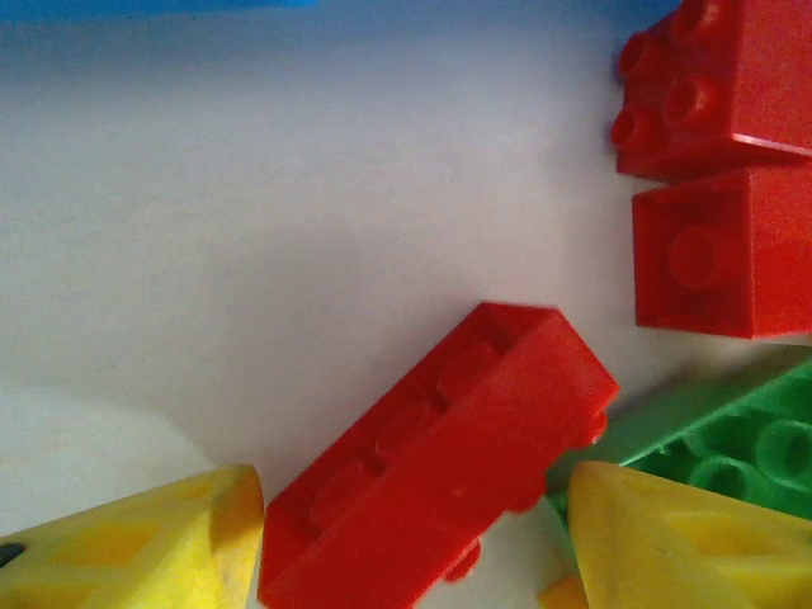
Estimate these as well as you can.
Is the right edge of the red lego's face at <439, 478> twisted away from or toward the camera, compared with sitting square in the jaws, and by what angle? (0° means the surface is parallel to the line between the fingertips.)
8° away.
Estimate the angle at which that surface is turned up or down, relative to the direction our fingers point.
23° up.
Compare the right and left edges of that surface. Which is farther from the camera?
Right.
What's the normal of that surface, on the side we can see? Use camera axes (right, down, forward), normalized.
(0.12, 0.05, -0.99)
